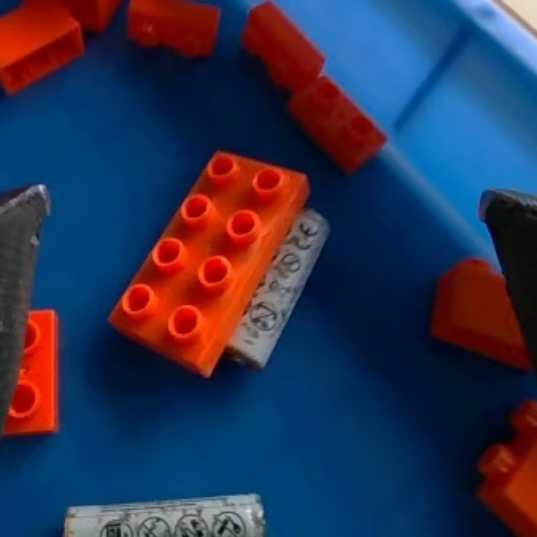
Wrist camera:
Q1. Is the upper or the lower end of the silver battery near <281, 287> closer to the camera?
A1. lower

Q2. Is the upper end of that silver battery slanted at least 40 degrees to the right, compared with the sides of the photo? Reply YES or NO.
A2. NO

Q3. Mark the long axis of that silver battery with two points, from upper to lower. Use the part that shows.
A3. <318, 213> and <243, 364>

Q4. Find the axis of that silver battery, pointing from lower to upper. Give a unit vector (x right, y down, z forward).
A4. (0.43, -0.81, 0.40)

